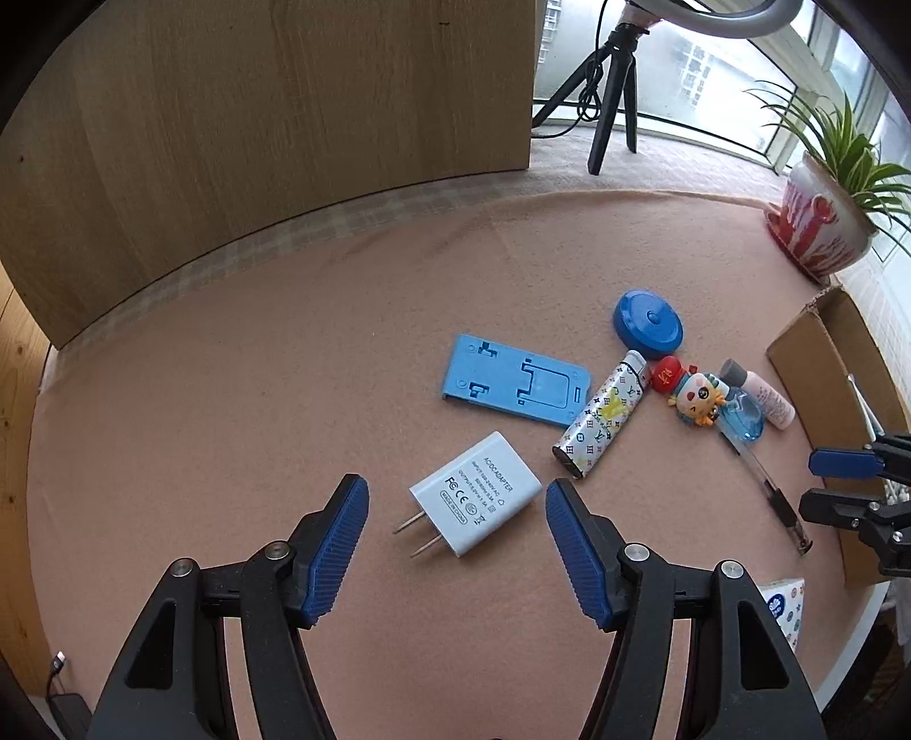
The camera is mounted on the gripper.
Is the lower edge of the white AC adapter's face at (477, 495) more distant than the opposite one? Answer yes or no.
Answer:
No
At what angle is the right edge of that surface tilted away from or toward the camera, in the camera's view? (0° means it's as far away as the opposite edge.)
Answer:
7 deg away
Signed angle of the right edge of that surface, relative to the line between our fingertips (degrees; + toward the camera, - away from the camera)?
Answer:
-3
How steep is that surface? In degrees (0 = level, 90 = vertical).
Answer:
2 deg
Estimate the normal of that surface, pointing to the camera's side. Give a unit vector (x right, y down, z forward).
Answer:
x=0.06, y=-0.49, z=-0.87
